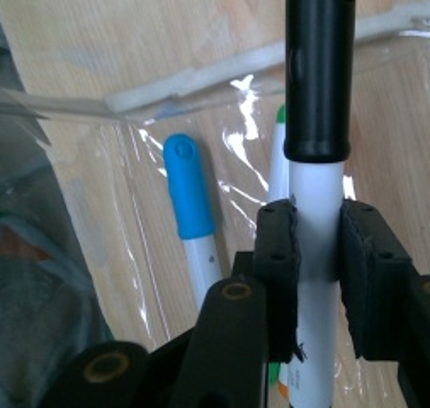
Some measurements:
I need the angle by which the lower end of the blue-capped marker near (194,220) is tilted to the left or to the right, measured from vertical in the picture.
Right by 12 degrees
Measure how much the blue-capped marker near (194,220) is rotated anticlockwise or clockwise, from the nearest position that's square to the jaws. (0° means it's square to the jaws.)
Anticlockwise by 10 degrees
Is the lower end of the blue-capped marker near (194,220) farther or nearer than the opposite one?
Farther
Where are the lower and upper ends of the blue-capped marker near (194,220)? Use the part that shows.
(212,305) and (177,134)
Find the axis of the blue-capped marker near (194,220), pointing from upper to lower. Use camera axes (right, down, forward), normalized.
[0.19, 0.98, 0.11]
